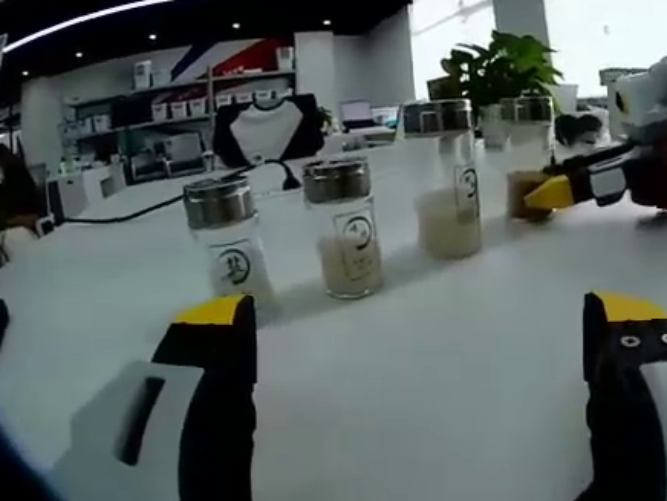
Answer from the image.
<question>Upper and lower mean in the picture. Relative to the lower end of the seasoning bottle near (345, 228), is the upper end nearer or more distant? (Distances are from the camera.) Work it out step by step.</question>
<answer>Ends: upper (335, 158); lower (358, 298)
Axis, lower to upper (right, down, forward): [-0.16, -0.94, -0.30]
Result: nearer</answer>
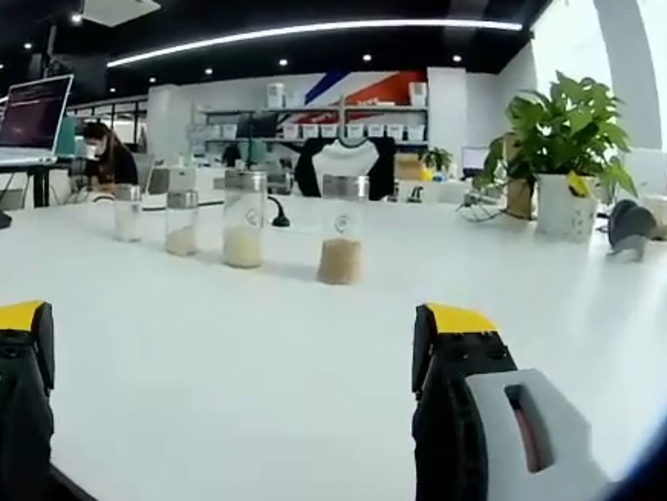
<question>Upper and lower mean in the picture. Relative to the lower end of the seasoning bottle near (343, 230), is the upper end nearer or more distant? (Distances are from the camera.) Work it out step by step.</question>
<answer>Ends: upper (344, 175); lower (339, 284)
Axis, lower to upper (right, down, forward): [0.04, -0.97, -0.26]
Result: nearer</answer>
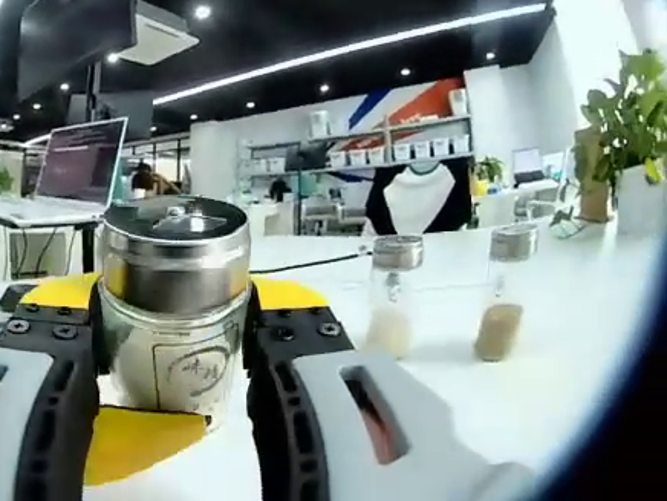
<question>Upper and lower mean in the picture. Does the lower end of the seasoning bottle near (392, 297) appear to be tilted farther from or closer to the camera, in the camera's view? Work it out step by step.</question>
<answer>Ends: lower (384, 359); upper (394, 235)
Axis, upper to lower (right, down, forward): [0.05, 0.99, 0.16]
Result: farther from the camera</answer>
